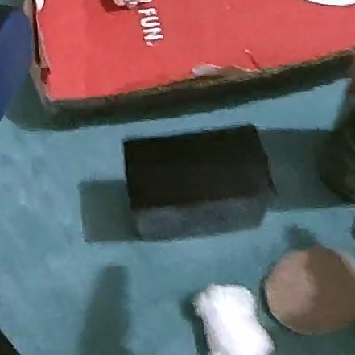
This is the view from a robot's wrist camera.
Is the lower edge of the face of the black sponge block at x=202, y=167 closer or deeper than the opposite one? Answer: closer
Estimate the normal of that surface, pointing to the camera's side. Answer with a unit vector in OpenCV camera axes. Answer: [-0.02, -0.36, -0.93]
